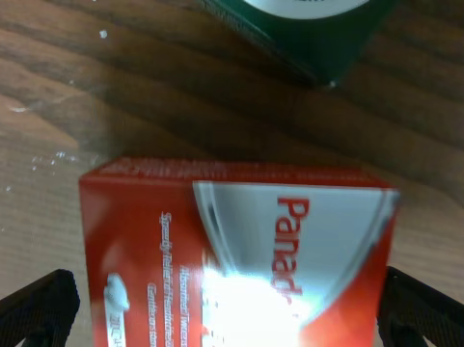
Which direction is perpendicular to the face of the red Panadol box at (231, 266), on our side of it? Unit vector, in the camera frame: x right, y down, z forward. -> x=-0.03, y=0.25, z=-0.97
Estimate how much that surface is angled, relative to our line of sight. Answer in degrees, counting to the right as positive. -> -2
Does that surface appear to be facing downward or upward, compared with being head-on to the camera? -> Down.
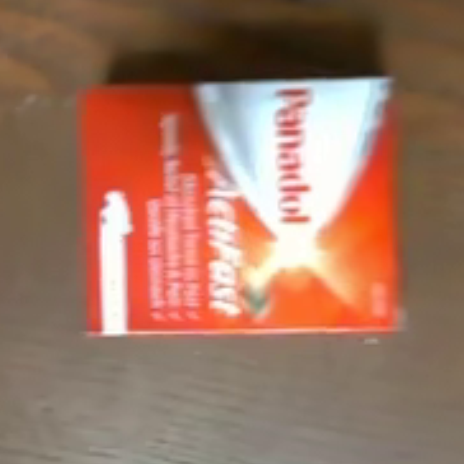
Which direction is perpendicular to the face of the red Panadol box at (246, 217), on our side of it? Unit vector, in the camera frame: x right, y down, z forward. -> x=-0.06, y=0.06, z=-1.00
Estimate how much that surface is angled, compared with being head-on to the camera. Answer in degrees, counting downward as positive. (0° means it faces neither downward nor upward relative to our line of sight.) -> 3
